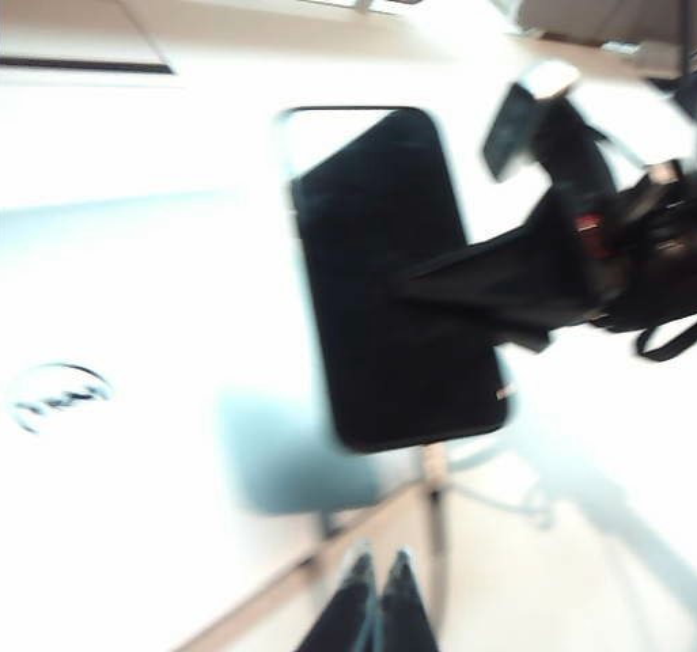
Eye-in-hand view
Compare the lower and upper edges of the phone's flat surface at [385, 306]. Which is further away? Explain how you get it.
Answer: Normal (right, down, forward): [0.09, -0.30, -0.95]
Result: Upper.
